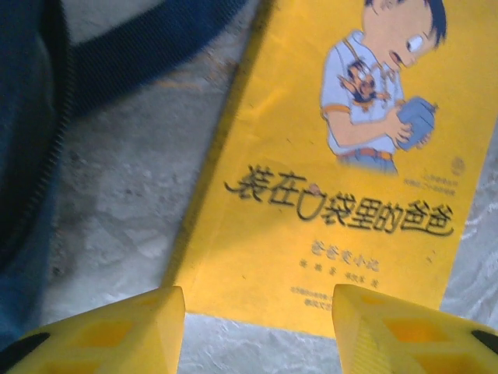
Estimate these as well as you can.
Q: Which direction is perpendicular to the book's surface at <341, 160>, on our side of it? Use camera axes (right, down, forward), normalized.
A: [0.33, 0.09, -0.94]
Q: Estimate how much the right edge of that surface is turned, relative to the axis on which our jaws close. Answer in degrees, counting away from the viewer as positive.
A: 21
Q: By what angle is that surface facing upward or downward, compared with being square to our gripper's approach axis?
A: 20° up.
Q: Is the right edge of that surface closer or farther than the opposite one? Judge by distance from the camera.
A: Farther.
